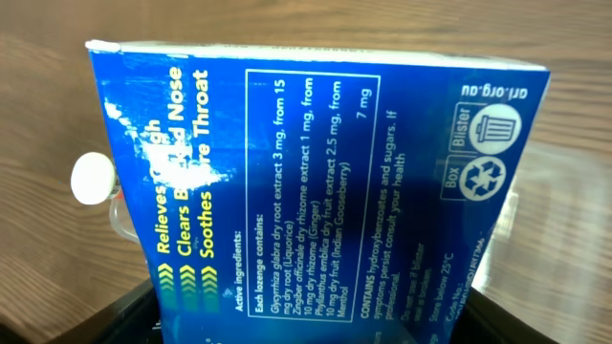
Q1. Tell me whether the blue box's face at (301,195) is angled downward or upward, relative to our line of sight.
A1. Down

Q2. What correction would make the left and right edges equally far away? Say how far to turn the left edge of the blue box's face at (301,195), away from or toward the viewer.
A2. Turn it 2° toward the viewer

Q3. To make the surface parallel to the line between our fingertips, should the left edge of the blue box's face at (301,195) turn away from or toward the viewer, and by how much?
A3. Turn it 2° toward the viewer

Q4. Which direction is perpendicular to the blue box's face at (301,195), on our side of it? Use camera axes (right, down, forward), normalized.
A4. [-0.03, 0.33, -0.94]

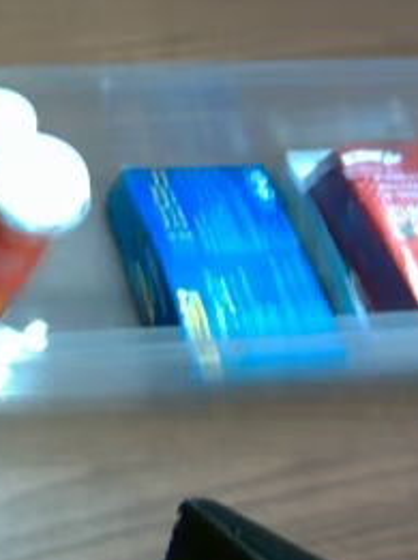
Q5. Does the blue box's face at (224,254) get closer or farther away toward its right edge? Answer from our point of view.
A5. Farther away

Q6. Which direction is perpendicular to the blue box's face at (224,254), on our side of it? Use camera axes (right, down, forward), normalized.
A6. [0.47, -0.50, -0.73]

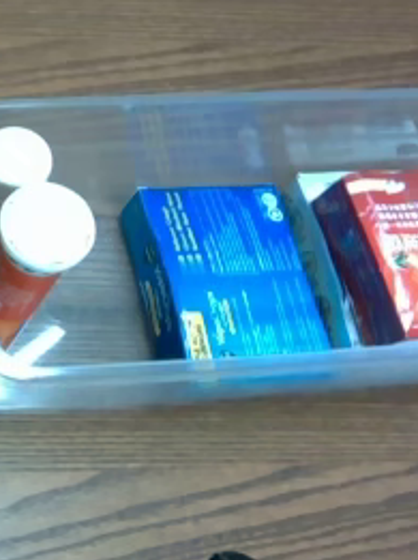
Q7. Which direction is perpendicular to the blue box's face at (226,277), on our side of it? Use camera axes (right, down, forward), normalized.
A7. [0.47, -0.45, -0.76]

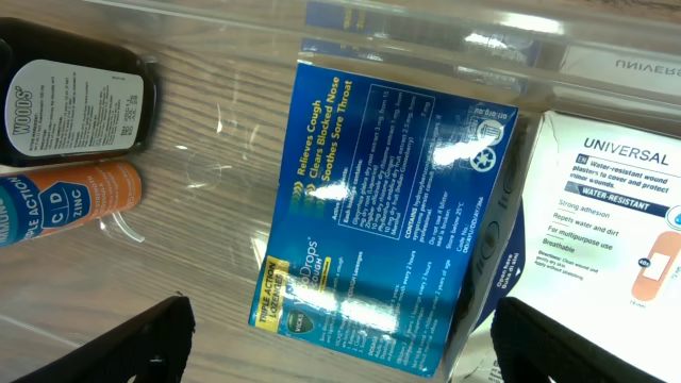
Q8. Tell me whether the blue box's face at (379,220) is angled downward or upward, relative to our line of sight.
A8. Down

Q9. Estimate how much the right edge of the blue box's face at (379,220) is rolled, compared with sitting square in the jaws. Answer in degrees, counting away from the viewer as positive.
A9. -10

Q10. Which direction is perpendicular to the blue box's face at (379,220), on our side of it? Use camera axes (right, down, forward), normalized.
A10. [-0.17, 0.16, -0.97]

